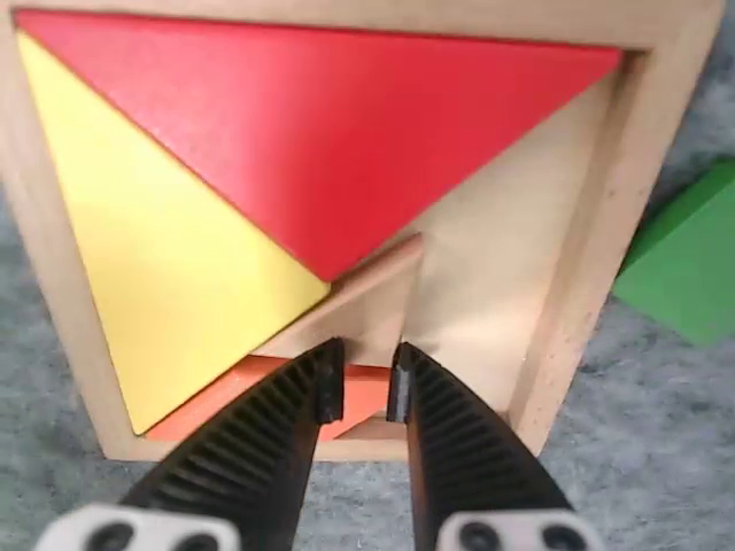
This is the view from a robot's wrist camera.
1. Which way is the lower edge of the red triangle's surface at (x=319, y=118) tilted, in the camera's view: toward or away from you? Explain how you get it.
Normal (right, down, forward): (0.05, 0.58, -0.81)
Result: away
